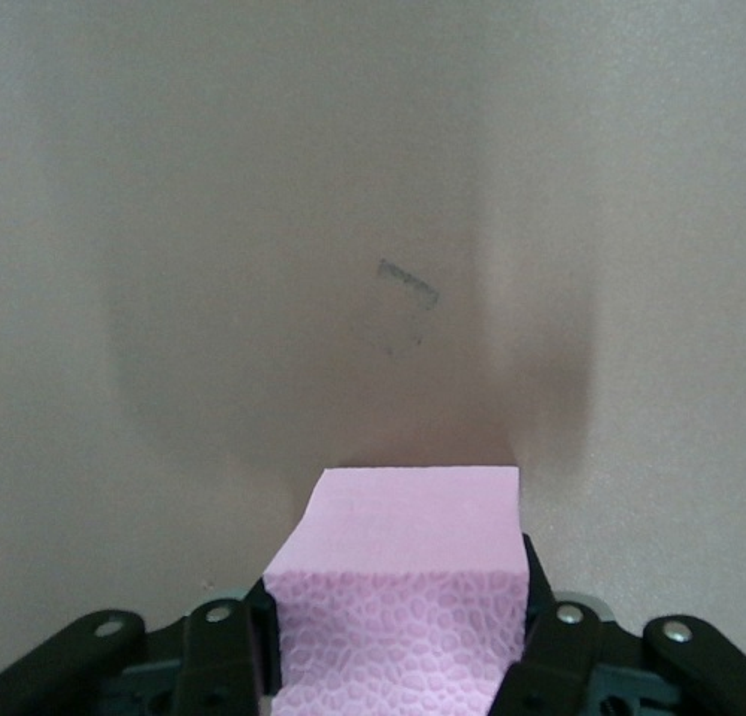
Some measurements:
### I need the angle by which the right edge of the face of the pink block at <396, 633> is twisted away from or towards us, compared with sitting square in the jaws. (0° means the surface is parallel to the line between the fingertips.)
towards us by 2 deg

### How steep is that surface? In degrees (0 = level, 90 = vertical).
5 deg

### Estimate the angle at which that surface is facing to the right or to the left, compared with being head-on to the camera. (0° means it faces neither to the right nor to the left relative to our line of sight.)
to the left by 8 deg

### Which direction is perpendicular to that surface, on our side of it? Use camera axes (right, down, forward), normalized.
(-0.16, 0.06, -0.98)

